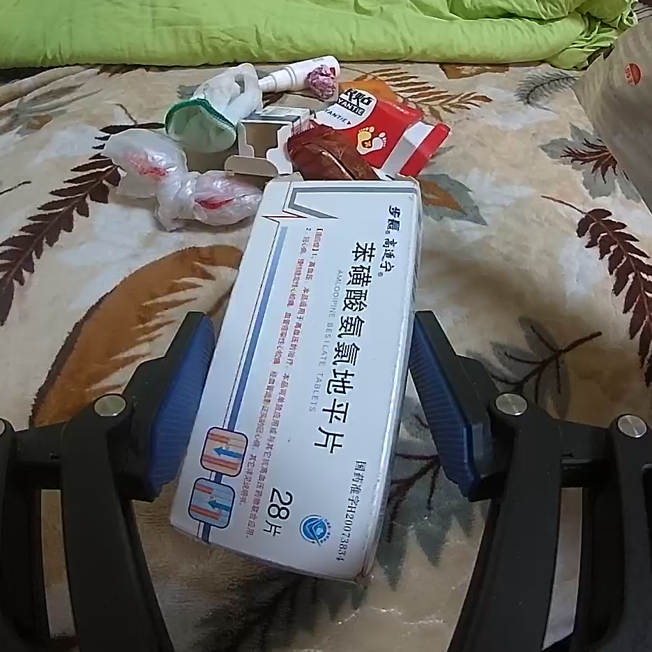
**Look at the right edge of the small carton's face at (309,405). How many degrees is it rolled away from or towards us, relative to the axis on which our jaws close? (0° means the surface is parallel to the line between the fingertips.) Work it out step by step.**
Normal (right, down, forward): [-0.20, -0.37, -0.91]
Line between the fingertips: [1.00, 0.00, 0.05]
Result: 14° towards

